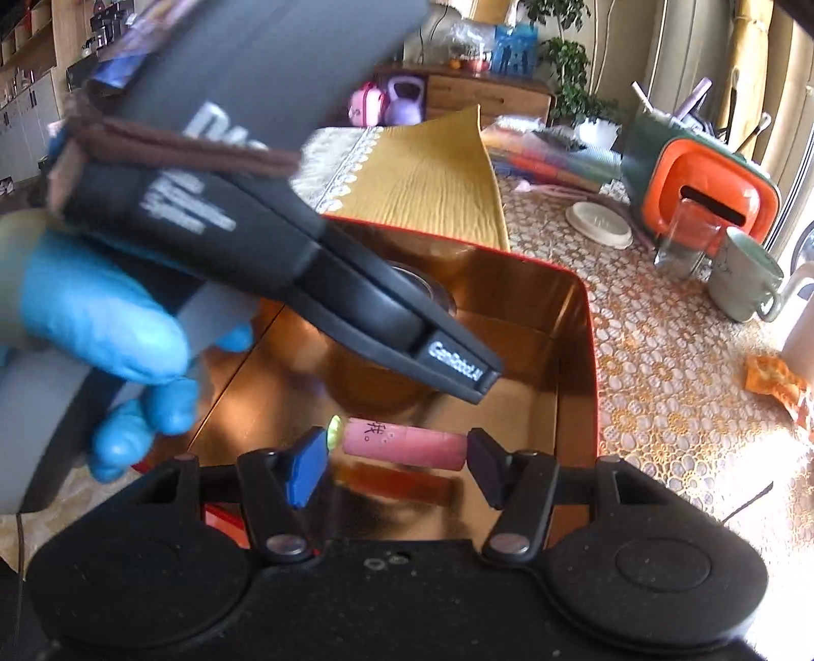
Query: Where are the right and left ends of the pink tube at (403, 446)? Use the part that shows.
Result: (465, 455) and (341, 434)
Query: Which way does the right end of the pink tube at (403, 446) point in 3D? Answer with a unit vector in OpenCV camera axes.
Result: (0.99, 0.15, -0.08)
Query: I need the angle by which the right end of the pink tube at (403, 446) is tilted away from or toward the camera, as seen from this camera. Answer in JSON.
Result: {"direction": "toward", "degrees": 2}
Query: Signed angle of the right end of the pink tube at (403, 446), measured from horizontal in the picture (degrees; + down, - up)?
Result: 10
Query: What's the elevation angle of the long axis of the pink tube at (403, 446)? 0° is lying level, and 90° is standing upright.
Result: 1°
